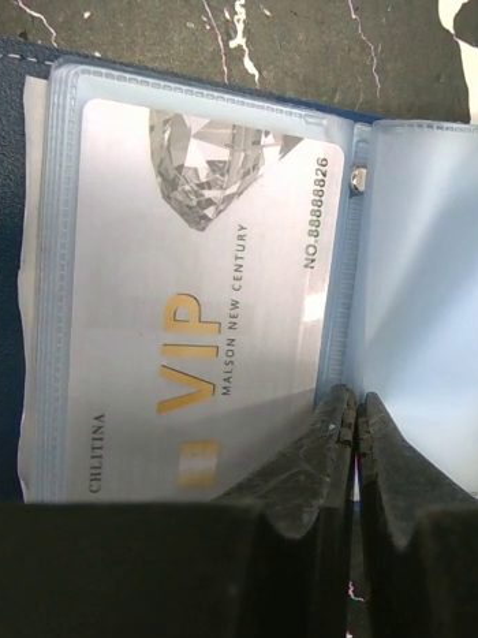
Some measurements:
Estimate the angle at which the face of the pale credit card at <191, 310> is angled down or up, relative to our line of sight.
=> 8 degrees down
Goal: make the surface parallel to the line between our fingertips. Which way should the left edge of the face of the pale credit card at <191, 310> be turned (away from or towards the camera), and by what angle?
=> turn it 19 degrees away from the camera
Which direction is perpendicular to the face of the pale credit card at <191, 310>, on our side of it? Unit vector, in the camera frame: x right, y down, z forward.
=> (0.13, 0.15, -0.98)
